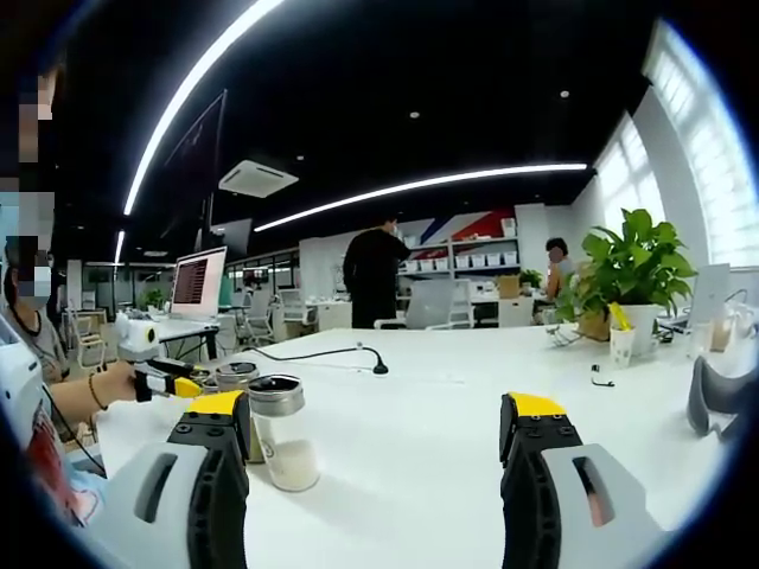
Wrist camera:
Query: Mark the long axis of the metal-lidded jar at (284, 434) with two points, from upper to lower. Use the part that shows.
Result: (272, 375) and (300, 491)
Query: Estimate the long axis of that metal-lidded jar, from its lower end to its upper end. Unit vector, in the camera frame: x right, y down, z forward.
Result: x=-0.07, y=-1.00, z=0.04
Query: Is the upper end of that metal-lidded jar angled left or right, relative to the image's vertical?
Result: Left.
